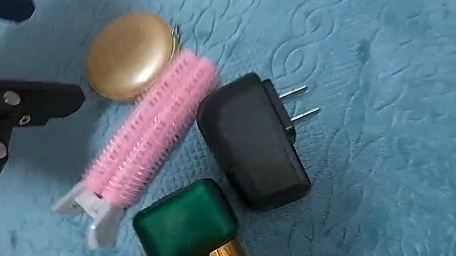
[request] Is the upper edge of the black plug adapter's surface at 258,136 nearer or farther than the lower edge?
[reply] farther
